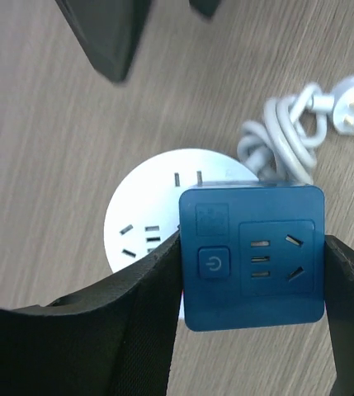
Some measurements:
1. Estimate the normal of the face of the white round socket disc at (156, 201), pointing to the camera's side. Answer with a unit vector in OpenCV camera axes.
x=-0.19, y=0.06, z=-0.98
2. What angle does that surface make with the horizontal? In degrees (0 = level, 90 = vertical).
13 deg
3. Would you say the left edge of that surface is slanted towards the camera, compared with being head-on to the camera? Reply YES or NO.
NO
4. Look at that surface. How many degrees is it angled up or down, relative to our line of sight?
Down by 4 deg
